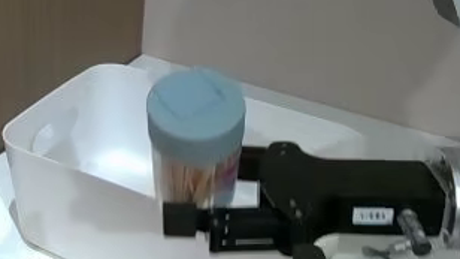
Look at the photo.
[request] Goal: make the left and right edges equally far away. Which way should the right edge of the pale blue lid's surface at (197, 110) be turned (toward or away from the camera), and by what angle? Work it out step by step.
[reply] Normal (right, down, forward): [0.05, -0.62, -0.78]
Result: 0 degrees
